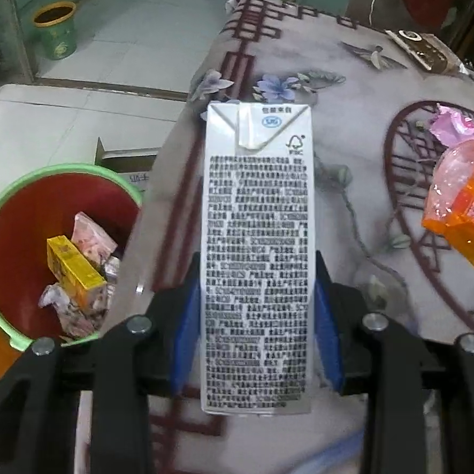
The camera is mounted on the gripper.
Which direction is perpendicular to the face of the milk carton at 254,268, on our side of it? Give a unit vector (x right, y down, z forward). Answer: [-0.02, -0.06, -1.00]
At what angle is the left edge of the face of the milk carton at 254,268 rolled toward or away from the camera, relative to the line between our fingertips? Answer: Toward by 2 degrees
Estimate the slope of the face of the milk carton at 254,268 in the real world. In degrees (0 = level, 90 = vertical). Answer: 24 degrees
